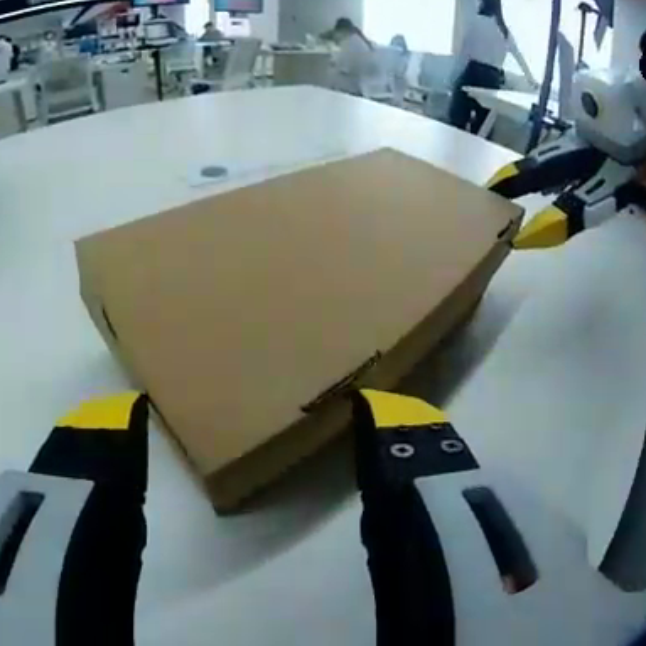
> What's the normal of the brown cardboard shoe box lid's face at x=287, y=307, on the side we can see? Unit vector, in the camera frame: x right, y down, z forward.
x=0.14, y=-0.67, z=-0.73
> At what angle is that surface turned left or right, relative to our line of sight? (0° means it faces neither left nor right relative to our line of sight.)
Right by 6°
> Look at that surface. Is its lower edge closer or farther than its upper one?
Closer
